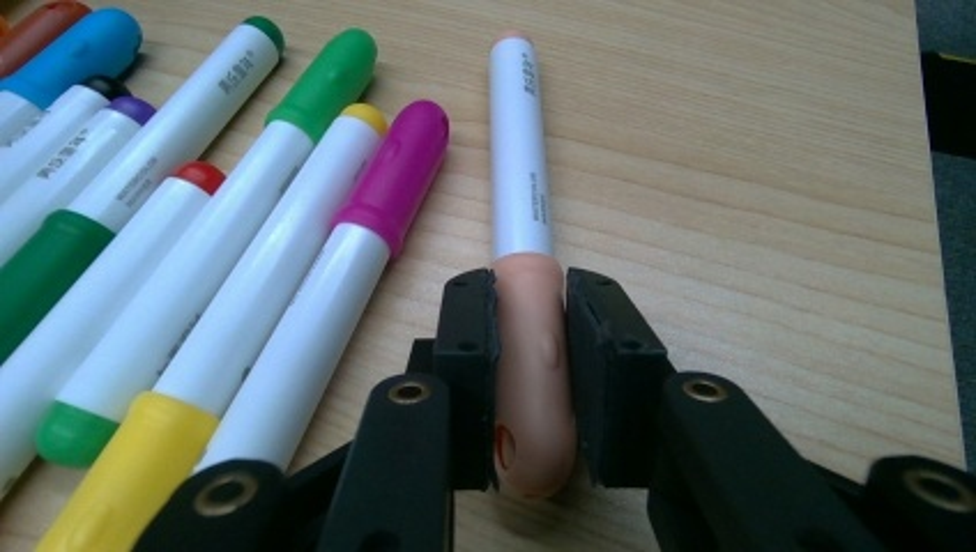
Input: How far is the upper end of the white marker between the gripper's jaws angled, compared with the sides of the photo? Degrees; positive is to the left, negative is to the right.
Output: 3
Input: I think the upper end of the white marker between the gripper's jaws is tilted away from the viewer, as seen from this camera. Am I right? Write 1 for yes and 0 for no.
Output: 1
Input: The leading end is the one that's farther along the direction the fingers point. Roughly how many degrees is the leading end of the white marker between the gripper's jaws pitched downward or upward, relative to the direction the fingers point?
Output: 39° upward
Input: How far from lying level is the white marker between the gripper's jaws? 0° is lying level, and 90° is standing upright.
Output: 2°
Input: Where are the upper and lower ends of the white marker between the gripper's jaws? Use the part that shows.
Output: (511, 33) and (538, 495)
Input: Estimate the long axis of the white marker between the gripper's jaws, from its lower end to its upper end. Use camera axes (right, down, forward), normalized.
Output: (-0.01, -0.84, 0.55)
